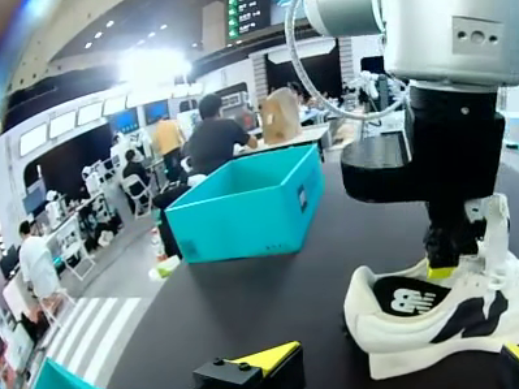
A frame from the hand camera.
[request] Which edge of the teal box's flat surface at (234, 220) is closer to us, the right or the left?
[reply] Right
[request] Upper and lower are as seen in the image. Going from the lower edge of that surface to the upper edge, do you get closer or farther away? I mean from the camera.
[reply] Closer
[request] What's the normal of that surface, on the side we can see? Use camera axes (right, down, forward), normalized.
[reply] (-0.33, 0.39, -0.86)
